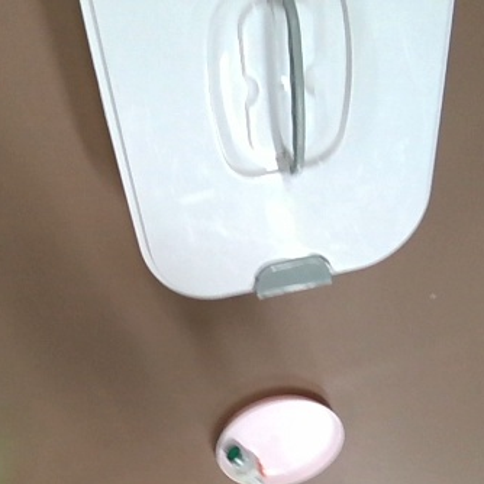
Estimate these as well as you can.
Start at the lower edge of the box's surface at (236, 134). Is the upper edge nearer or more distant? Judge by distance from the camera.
nearer
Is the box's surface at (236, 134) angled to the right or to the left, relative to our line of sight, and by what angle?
12 degrees right
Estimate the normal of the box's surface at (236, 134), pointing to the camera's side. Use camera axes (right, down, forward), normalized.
[0.21, 0.44, -0.87]
